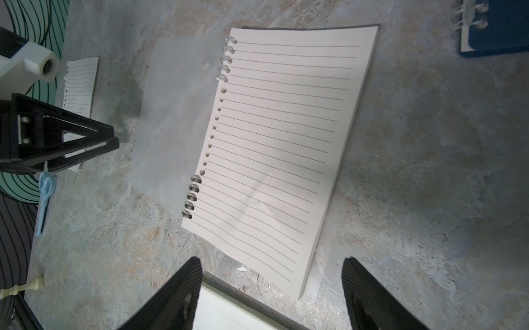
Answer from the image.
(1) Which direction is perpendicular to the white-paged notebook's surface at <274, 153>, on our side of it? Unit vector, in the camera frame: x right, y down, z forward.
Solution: [-0.45, -0.07, -0.89]
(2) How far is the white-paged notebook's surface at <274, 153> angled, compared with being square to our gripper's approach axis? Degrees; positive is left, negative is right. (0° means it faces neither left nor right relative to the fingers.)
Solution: 29
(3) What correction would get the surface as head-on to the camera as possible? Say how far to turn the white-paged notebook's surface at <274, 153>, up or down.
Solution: Turn it down by 8°.
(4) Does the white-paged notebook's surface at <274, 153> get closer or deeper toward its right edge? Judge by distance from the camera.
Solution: Closer.
